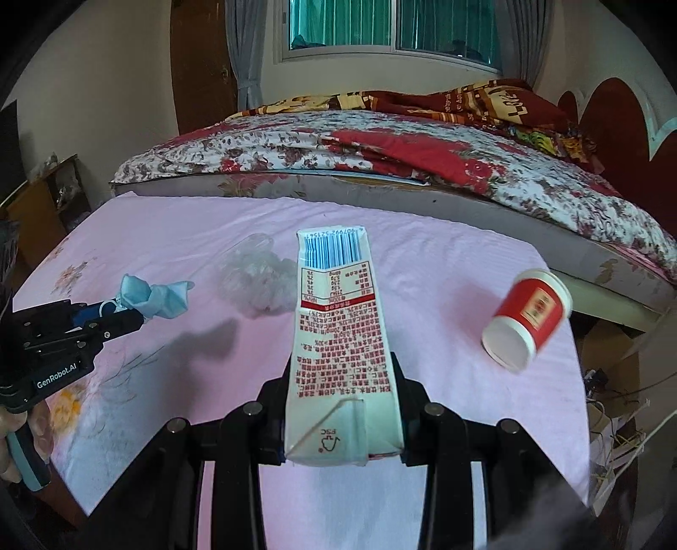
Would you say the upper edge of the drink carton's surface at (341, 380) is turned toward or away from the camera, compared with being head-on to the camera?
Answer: away
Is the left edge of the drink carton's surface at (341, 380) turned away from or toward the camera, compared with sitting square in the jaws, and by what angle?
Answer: 3° away
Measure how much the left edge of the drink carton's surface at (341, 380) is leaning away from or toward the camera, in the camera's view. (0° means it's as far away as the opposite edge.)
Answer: 3° away
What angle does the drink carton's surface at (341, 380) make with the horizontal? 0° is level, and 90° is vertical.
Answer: 3°
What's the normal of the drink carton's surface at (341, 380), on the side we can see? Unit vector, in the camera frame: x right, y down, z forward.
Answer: (-0.06, -0.71, -0.70)
